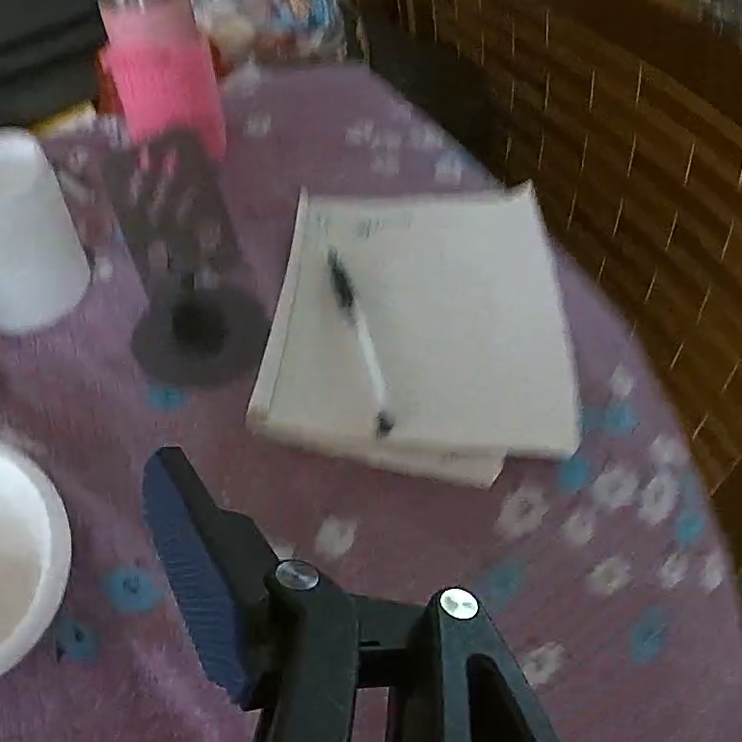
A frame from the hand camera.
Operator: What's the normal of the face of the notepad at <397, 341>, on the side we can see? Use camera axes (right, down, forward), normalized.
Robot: [0.06, -0.63, -0.78]
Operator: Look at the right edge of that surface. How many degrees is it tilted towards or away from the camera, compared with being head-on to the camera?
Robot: 7 degrees away from the camera
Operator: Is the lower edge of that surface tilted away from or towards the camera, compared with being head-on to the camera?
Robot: towards the camera
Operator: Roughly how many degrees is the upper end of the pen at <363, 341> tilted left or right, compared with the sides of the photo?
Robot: 20 degrees left
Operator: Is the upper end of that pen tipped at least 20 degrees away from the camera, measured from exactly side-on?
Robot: yes
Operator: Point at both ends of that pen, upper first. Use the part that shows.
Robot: <328, 251> and <393, 432>
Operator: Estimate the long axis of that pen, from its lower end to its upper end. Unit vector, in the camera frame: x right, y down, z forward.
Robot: [-0.29, -0.76, 0.58]
